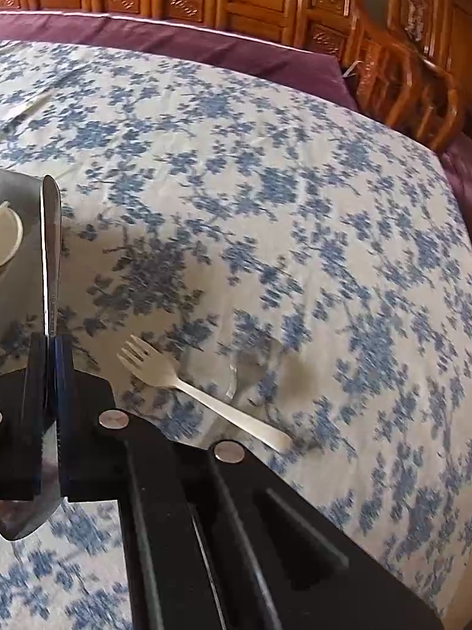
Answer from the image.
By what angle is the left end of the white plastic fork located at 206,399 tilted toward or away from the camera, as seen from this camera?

7° toward the camera

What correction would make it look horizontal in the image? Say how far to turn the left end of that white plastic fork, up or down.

Turn it 30° down

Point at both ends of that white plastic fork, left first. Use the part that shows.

121,348 and 291,447

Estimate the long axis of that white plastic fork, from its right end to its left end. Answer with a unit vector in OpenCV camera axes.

x=-0.87, y=-0.48, z=-0.07

